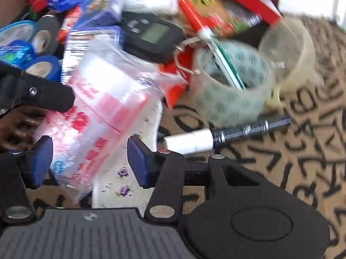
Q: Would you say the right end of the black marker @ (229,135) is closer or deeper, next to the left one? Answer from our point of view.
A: deeper
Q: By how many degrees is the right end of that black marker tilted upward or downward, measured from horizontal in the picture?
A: upward by 13 degrees
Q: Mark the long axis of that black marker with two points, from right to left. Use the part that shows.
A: (291,118) and (165,148)
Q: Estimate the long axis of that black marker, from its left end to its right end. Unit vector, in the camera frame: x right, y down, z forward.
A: x=0.95, y=-0.15, z=0.27
